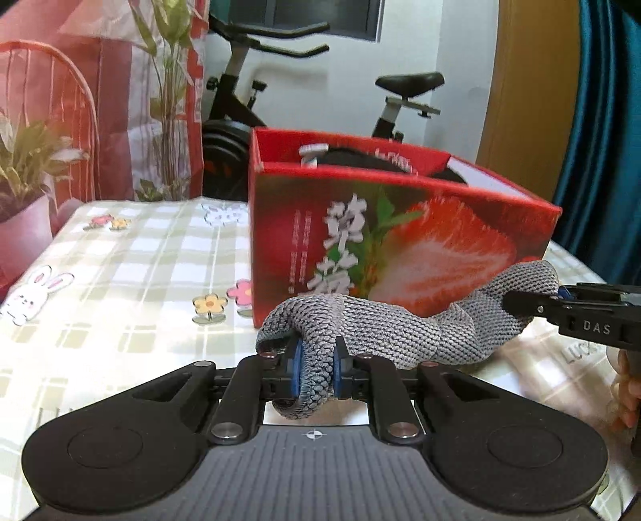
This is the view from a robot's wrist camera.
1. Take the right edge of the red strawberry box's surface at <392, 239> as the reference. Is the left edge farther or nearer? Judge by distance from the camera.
Nearer
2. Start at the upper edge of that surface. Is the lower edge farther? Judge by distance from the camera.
Yes
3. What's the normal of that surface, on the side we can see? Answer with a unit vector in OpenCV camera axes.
x=0.20, y=0.50, z=-0.84
